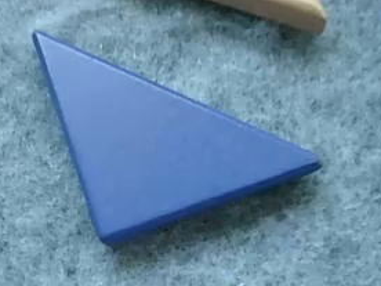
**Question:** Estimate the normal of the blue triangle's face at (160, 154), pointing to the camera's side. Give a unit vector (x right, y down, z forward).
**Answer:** [-0.04, -0.30, -0.95]

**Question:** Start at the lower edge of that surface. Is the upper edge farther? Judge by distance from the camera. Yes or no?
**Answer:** yes

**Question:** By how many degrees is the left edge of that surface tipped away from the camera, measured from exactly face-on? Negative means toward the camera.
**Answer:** 5

